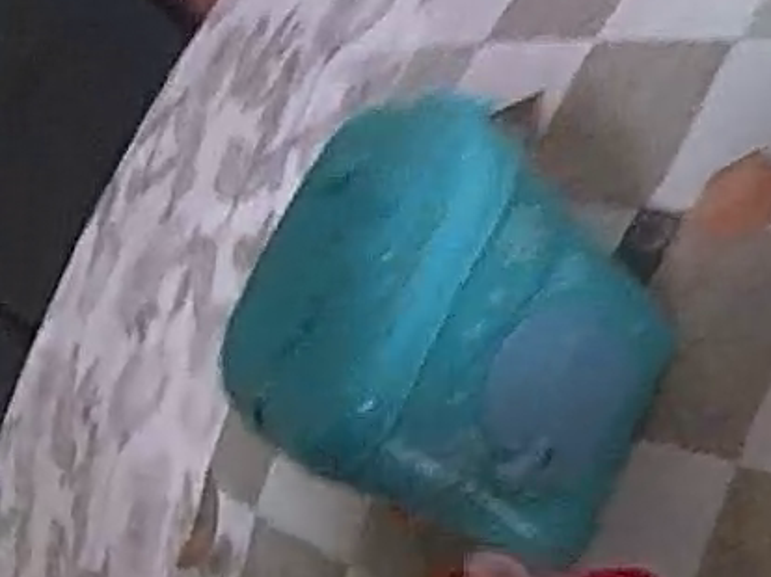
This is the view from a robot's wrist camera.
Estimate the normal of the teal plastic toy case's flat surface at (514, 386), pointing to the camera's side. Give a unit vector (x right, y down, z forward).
x=0.53, y=0.24, z=-0.81
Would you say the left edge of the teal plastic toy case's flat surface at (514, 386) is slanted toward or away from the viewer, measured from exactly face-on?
Toward the viewer.
